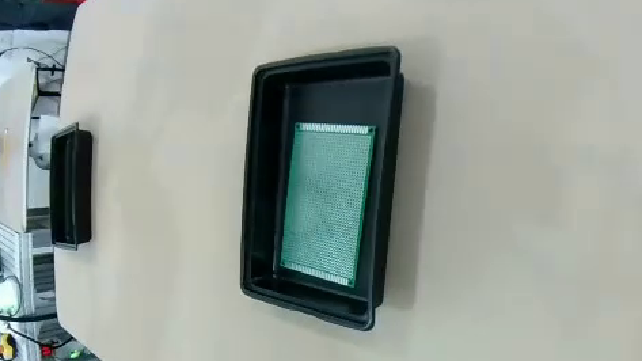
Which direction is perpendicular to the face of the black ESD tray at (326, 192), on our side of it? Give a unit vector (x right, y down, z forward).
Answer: [-0.65, -0.05, -0.76]
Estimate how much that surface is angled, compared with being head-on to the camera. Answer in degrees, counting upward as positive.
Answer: 2
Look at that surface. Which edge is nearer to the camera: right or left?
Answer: The right edge.
